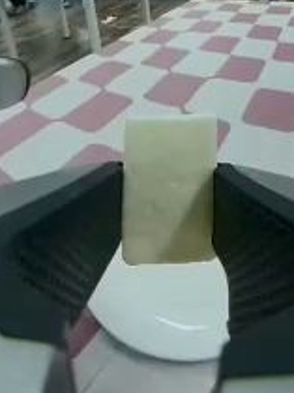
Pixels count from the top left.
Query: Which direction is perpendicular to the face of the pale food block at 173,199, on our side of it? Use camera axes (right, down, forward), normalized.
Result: [-0.05, 0.29, -0.96]
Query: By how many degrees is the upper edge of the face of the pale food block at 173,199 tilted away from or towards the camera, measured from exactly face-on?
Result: 17° towards the camera.
